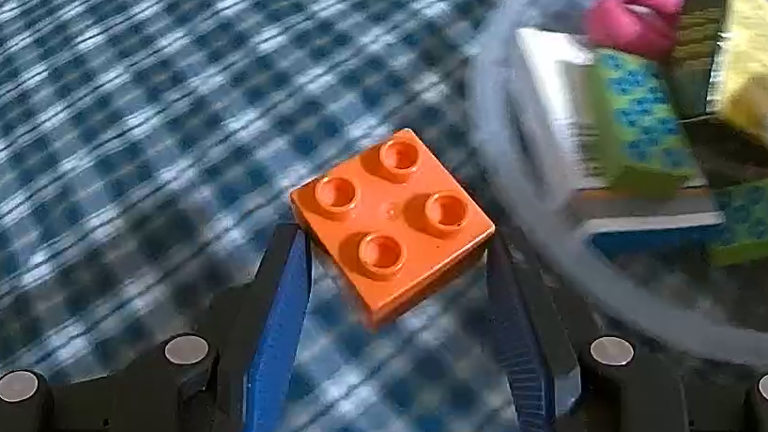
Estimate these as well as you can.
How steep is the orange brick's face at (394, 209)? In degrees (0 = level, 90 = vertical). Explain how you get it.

Normal (right, down, forward): (0.00, -0.43, -0.90)
Up: (-0.01, -0.51, -0.86)
Result: 5°

